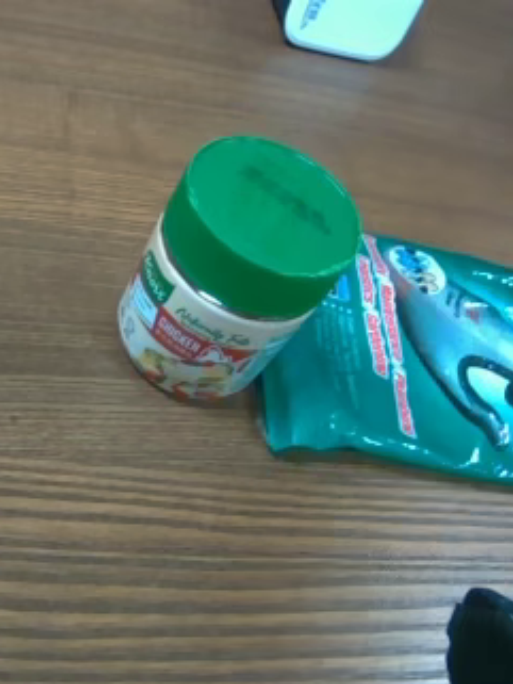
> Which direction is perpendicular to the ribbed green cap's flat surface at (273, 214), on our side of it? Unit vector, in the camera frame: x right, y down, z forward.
[0.42, -0.53, -0.74]
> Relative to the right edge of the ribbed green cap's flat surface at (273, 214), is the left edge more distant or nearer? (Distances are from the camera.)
nearer
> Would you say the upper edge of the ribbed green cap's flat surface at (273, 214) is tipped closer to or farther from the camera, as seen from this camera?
farther
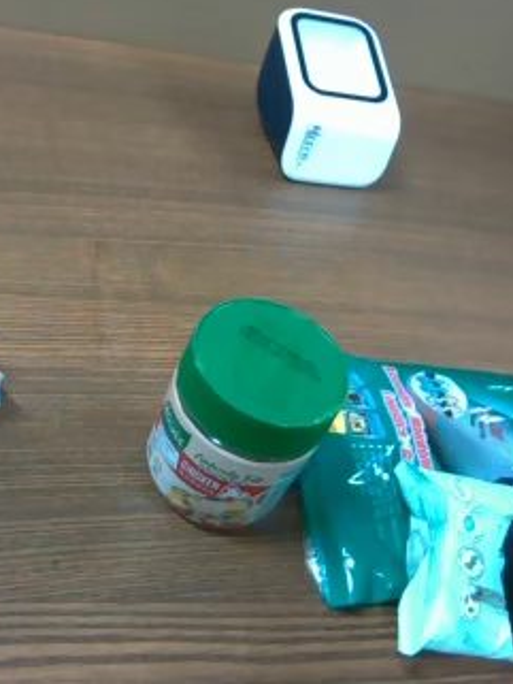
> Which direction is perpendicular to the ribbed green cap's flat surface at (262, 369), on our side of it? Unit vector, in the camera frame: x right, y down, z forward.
[0.32, -0.63, -0.71]
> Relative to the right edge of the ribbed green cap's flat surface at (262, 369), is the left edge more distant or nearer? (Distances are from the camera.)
nearer
